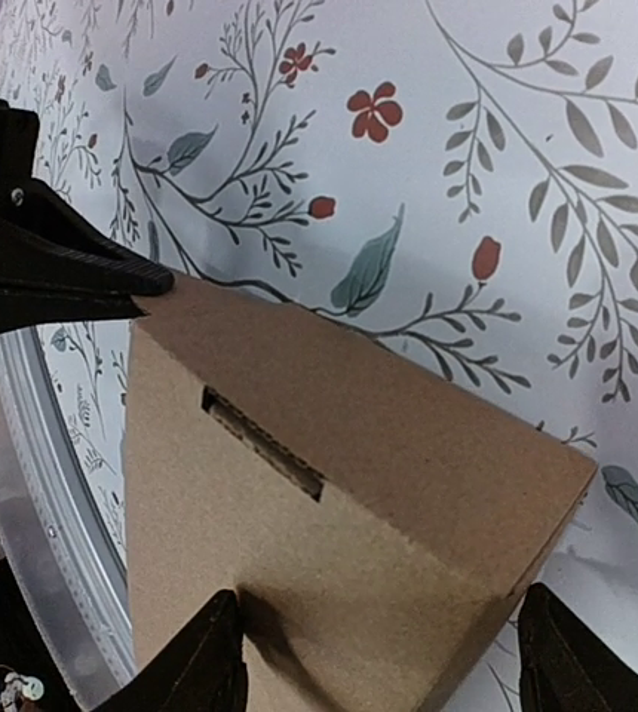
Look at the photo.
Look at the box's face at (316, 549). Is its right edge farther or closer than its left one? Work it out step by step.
Normal (right, down, forward): (-0.67, 0.14, -0.73)
Result: closer

